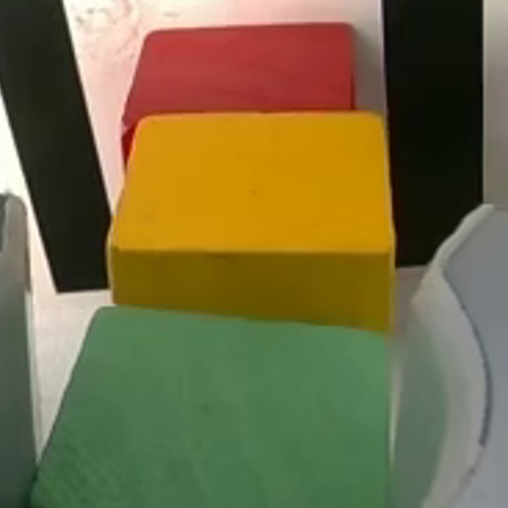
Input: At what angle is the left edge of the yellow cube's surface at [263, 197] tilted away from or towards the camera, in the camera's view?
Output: Away by 1°.
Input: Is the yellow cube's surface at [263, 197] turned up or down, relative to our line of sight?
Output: Up.
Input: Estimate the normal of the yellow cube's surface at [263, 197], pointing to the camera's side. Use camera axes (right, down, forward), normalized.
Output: (-0.01, -0.79, -0.61)
